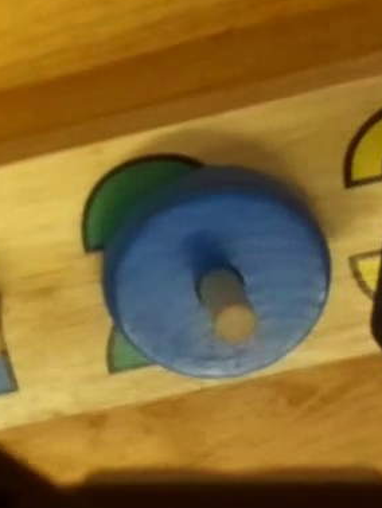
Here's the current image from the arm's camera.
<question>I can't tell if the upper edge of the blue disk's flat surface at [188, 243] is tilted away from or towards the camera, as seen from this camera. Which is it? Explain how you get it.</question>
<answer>Normal (right, down, forward): (0.19, 0.47, -0.86)
Result: towards</answer>
